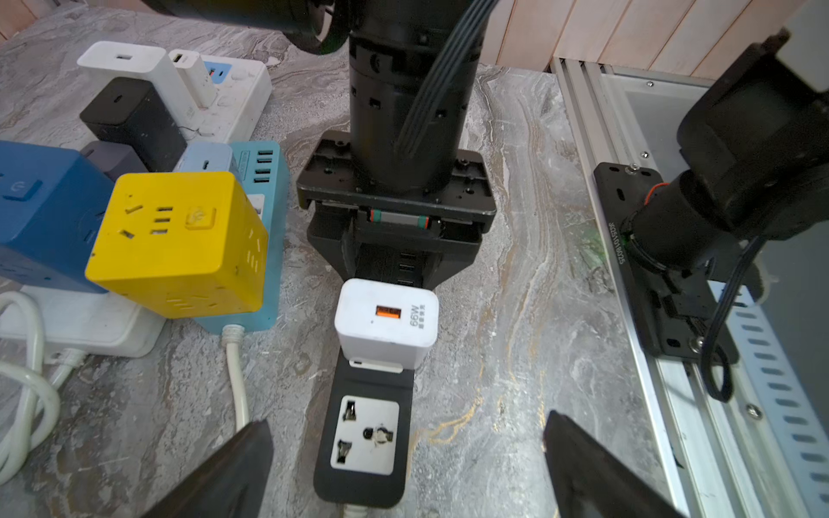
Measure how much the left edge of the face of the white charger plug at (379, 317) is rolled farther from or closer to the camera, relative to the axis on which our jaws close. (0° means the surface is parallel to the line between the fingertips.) Closer to the camera by 5 degrees.
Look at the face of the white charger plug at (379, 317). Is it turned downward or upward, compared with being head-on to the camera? Upward.
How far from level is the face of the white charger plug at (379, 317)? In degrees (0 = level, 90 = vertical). 6 degrees.
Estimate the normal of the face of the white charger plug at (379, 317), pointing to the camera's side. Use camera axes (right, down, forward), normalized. [0.10, -0.42, -0.90]
